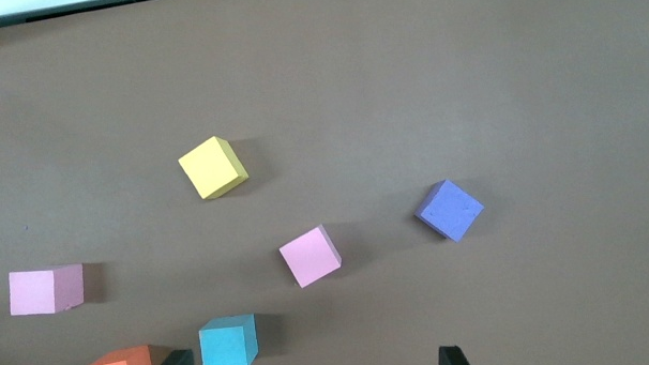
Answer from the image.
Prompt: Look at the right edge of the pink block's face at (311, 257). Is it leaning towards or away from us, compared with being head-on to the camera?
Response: Towards us

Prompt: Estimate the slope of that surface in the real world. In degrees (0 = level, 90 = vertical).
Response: 1°

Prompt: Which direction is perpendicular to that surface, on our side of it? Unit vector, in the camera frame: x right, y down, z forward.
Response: [-0.11, -0.05, -0.99]

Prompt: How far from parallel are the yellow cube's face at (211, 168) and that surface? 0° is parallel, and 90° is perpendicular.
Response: 1°

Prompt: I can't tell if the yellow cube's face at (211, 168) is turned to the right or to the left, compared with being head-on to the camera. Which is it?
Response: To the left

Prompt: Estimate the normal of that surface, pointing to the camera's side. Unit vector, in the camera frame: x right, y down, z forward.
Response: [-0.10, -0.04, -0.99]

